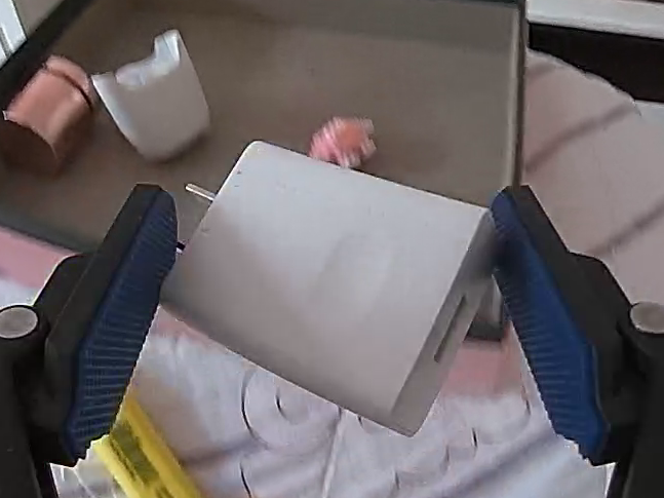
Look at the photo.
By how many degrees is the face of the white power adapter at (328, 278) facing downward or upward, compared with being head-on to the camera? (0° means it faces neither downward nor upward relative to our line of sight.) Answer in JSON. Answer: {"direction": "up", "degrees": 18}
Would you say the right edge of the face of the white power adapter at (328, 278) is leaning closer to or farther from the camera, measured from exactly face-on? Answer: Closer.
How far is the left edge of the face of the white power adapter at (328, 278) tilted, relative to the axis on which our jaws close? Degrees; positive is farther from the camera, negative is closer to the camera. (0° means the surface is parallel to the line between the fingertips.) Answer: 17
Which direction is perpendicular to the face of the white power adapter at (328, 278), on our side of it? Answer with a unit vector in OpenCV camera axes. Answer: (-0.28, -0.34, -0.90)
